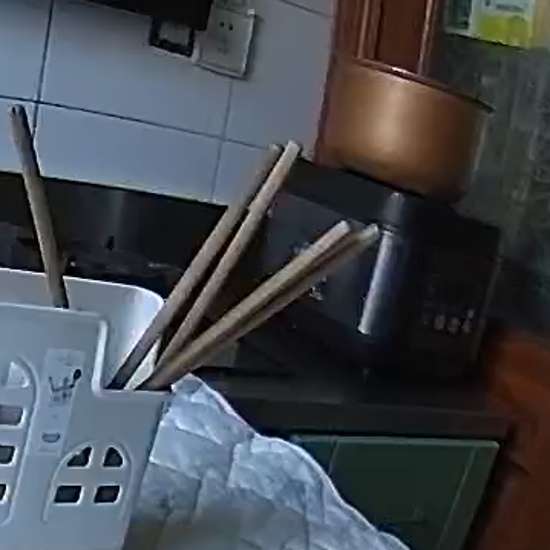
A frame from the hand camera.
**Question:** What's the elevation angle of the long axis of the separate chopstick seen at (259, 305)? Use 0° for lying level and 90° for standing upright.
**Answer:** 52°

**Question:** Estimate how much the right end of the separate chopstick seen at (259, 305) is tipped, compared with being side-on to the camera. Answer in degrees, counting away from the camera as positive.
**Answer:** -15

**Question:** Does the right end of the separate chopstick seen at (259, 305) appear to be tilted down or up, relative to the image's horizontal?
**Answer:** up

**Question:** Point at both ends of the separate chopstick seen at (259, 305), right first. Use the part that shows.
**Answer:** (370, 220) and (144, 389)

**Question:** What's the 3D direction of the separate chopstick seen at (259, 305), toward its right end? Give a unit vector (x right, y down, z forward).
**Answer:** (0.79, -0.58, -0.22)

